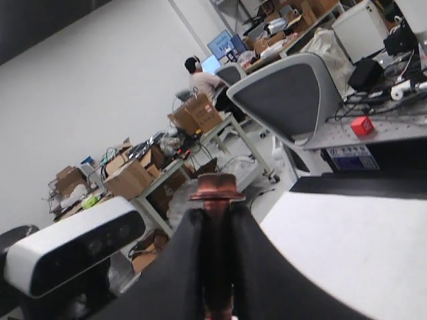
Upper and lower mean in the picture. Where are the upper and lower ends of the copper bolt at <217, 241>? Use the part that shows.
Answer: <218, 173> and <216, 319>
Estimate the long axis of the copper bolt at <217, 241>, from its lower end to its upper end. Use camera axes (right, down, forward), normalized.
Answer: [0.02, -0.99, 0.13]
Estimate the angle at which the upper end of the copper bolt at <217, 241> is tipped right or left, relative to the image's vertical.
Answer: Right by 1°
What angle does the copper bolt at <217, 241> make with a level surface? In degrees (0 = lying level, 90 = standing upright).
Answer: 47°
